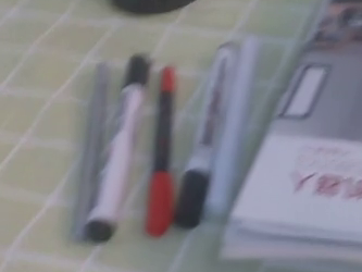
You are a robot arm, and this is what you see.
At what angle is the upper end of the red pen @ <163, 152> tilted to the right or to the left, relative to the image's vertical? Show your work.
Ends: upper <167, 66>; lower <158, 236>
Result: Right by 3 degrees
